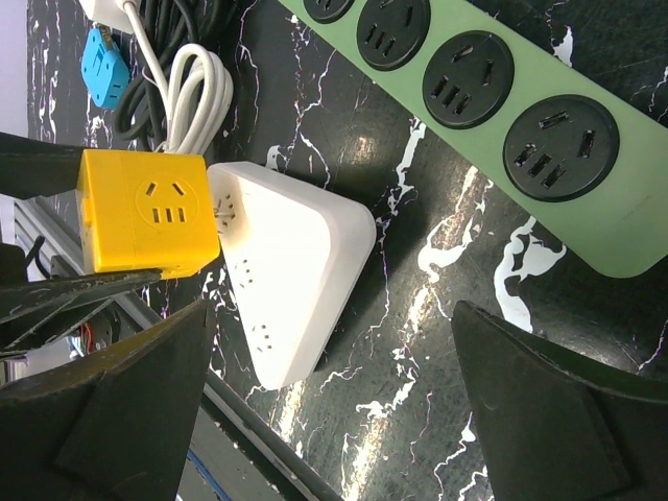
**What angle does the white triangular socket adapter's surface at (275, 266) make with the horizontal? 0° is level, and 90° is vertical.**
10°

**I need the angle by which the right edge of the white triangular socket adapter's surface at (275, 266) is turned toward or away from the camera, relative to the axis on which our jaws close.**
48° toward the camera

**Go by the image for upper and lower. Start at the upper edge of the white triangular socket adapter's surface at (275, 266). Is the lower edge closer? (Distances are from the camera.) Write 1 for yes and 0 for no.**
0

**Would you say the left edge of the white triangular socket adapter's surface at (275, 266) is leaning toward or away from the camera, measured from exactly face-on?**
Away from the camera

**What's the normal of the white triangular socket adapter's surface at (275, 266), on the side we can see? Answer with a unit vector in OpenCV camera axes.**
x=-0.75, y=0.17, z=-0.64

